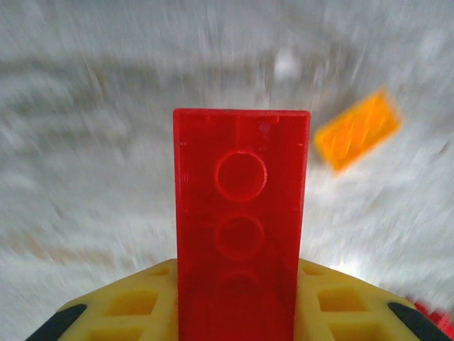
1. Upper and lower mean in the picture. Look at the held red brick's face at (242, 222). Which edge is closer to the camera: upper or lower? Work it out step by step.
Normal (right, down, forward): x=0.05, y=0.11, z=-0.99
Result: The upper edge.
